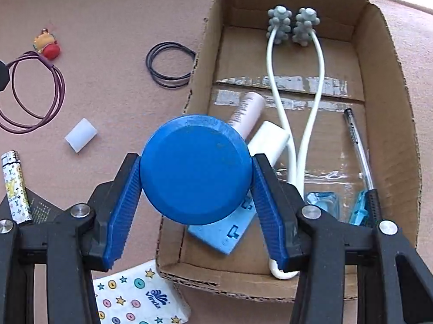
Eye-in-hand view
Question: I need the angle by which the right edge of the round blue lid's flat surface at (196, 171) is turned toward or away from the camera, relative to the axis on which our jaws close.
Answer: Toward the camera by 2°.

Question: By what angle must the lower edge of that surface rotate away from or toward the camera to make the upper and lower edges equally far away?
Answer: Turn it toward the camera by 5°.

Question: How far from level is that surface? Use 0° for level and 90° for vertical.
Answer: 19°.

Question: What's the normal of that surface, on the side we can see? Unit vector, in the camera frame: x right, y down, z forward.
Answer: [0.04, 0.05, -1.00]

